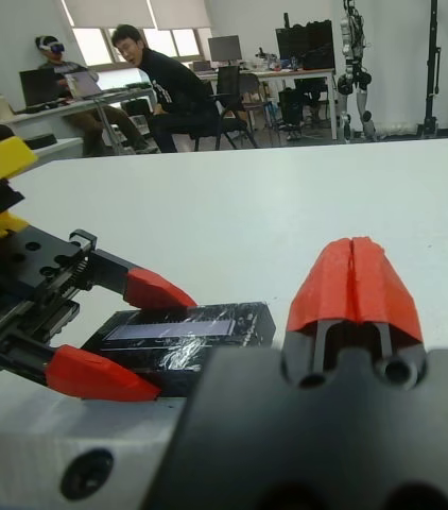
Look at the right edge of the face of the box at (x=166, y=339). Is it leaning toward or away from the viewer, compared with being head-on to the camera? toward
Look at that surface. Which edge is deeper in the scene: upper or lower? upper
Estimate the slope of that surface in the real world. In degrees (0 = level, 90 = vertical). 4°
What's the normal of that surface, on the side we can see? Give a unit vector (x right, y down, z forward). (-0.32, -0.81, -0.48)
